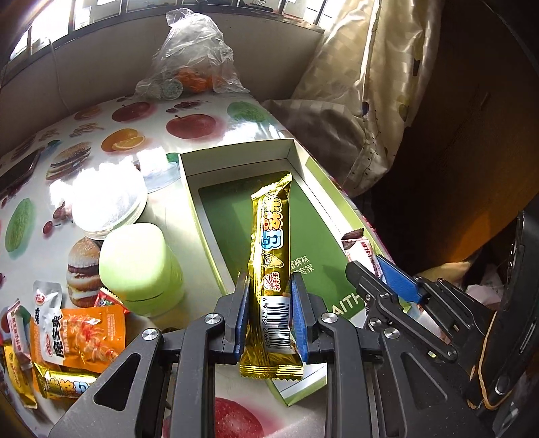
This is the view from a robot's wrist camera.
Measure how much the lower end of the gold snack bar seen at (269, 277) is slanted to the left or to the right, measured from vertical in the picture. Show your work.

Ends: lower (268, 379); upper (270, 173)
Result: left by 1 degree

